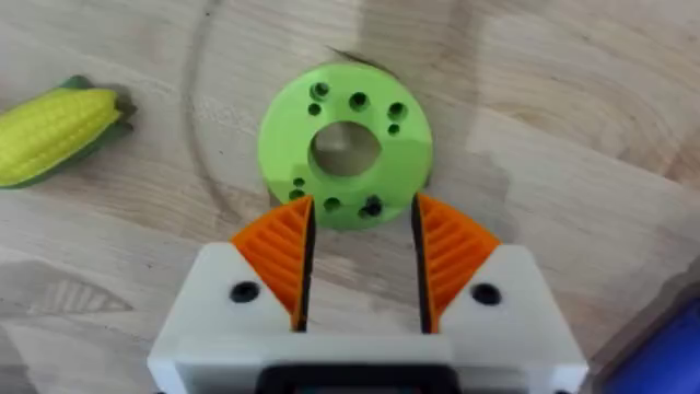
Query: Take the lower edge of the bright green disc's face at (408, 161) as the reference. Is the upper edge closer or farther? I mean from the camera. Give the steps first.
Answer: Normal (right, down, forward): x=-0.01, y=0.42, z=-0.91
Result: Closer
